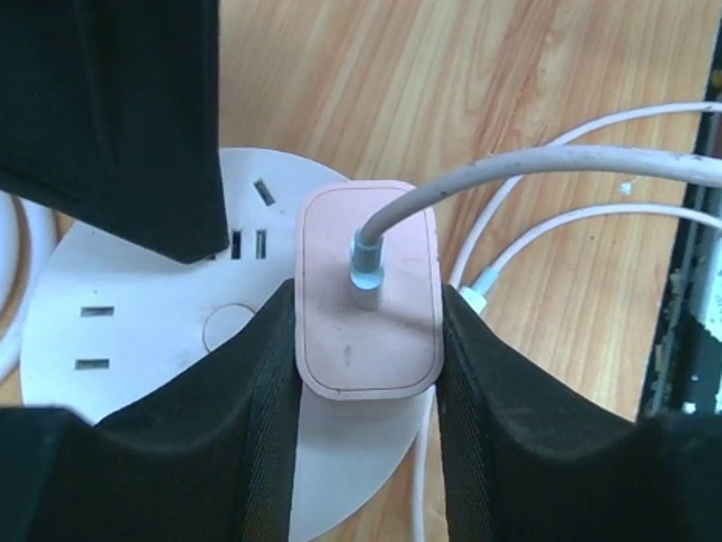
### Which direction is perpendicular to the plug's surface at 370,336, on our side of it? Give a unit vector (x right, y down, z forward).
[0.00, -0.17, -0.98]

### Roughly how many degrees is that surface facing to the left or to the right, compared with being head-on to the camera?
0 degrees

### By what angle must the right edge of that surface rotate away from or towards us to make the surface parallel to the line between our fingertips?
turn it 1 degree towards us

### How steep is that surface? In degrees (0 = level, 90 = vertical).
6 degrees

